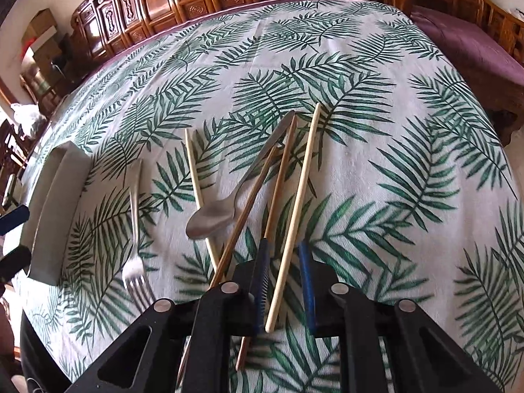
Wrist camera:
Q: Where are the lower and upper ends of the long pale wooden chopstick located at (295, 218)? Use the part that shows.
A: (269, 332) and (318, 102)
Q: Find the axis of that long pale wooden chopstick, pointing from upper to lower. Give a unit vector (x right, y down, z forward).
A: (-0.25, 0.89, -0.37)
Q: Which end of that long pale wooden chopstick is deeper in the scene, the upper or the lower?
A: upper
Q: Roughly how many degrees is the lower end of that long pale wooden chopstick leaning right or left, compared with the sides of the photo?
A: 12 degrees left
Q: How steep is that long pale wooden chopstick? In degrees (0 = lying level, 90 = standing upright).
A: 0 degrees
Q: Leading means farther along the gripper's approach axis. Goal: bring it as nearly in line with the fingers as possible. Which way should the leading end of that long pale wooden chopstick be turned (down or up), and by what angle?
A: turn it 50 degrees down
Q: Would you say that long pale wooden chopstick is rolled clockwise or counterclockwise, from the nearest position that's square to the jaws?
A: clockwise
